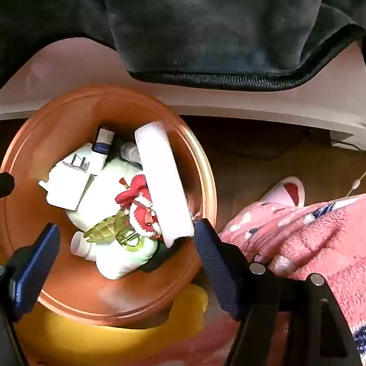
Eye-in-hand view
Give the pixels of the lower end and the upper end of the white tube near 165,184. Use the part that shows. 182,244 and 146,124
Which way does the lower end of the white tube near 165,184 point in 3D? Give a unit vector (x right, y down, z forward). [0.30, 0.95, -0.05]
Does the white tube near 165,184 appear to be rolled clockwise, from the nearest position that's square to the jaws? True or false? false
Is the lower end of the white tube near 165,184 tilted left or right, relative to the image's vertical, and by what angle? 17 degrees right
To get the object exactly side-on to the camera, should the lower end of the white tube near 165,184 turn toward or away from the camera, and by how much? turn it 4 degrees away from the camera
